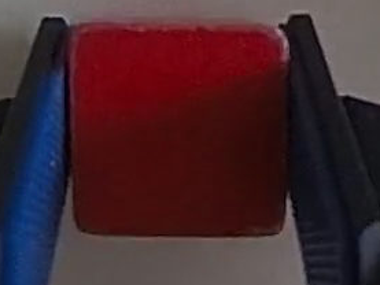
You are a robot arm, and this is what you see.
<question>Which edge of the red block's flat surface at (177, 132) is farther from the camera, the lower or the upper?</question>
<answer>lower</answer>
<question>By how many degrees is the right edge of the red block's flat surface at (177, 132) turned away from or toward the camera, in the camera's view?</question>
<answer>1° toward</answer>
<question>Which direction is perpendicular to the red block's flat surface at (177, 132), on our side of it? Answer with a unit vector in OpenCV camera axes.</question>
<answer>[-0.01, 0.30, -0.96]</answer>
